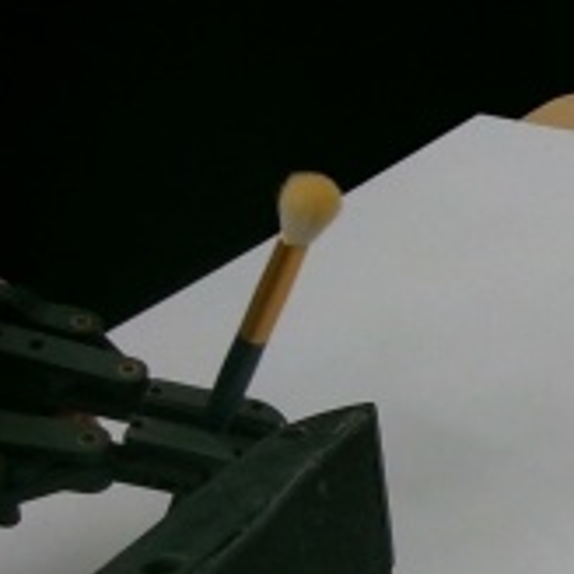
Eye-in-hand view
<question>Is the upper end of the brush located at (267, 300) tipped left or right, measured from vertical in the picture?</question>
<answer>Right</answer>
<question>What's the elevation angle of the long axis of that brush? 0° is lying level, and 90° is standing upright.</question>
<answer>43 degrees</answer>
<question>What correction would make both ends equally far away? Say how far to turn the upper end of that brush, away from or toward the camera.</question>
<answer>Turn it 47 degrees away from the camera</answer>
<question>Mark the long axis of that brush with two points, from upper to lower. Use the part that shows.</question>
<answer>(321, 175) and (213, 428)</answer>
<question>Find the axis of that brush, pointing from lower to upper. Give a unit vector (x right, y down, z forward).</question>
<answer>[0.28, -0.66, -0.69]</answer>
